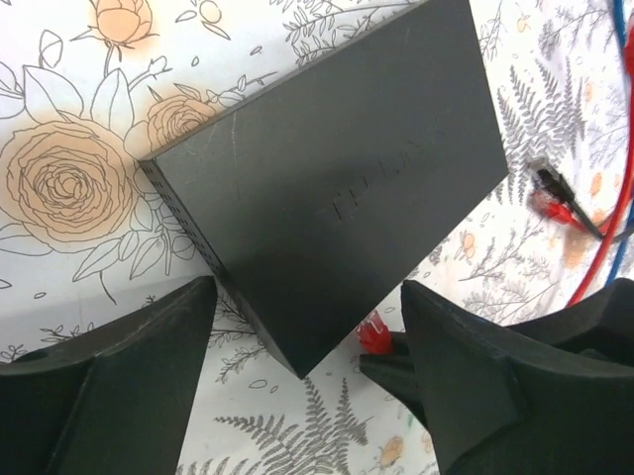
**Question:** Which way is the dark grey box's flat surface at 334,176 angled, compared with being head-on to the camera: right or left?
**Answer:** right

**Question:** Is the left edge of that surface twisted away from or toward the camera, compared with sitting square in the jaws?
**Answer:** toward

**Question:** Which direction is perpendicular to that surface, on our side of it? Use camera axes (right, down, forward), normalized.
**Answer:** (0.56, 0.13, -0.82)

